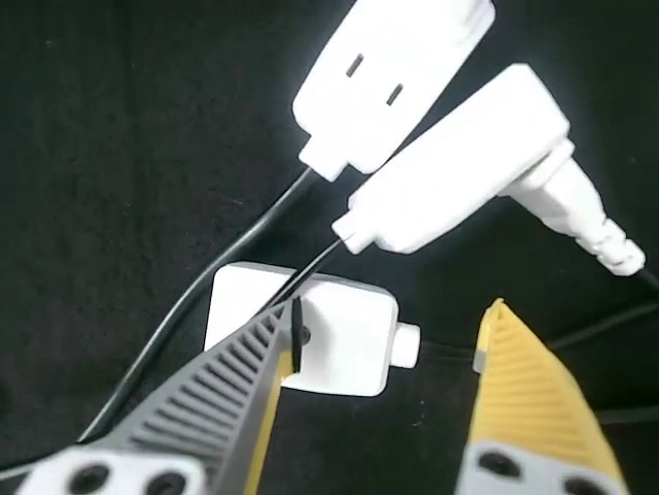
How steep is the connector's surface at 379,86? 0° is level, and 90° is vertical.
4 degrees
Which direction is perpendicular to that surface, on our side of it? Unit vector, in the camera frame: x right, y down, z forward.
x=-0.08, y=0.20, z=-0.98
